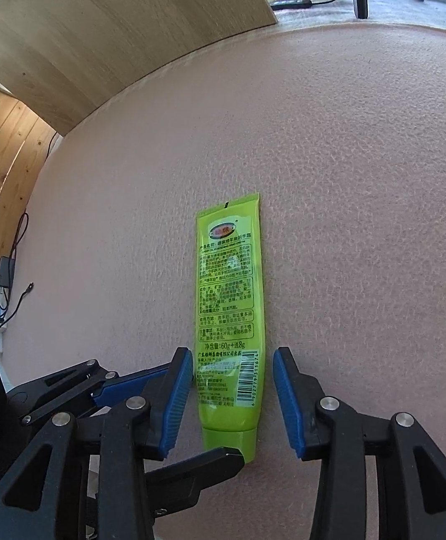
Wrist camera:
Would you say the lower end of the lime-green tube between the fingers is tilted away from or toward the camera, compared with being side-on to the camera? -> toward
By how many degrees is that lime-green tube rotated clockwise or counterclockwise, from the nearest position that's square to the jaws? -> 1° counterclockwise
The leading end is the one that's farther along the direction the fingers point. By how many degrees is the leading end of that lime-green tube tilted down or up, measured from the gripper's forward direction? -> 56° up
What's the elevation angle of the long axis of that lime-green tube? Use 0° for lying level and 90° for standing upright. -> 6°
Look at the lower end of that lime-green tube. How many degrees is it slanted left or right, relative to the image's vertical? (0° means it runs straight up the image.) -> 0°
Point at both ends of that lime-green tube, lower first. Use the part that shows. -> (230, 462) and (228, 193)
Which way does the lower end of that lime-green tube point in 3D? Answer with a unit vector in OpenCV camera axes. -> (0.00, 0.92, -0.39)
